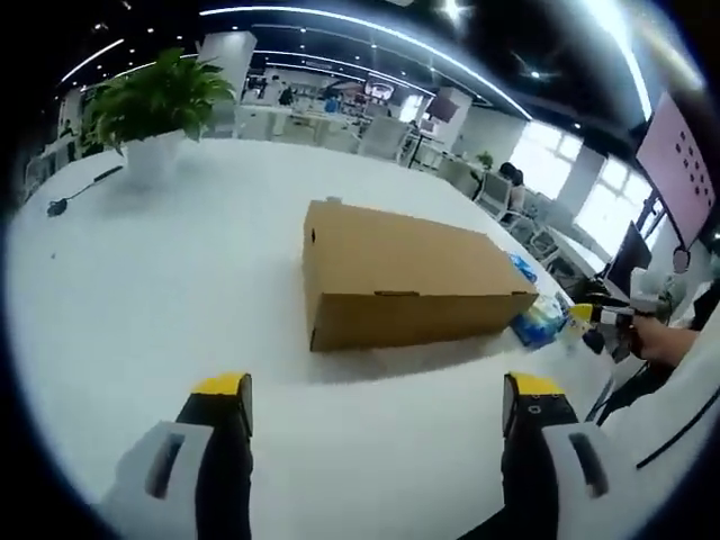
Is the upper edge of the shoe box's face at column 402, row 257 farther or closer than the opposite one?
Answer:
Farther
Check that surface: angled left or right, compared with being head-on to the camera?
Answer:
Right
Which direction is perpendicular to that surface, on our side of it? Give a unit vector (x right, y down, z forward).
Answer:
(0.25, -0.75, -0.61)
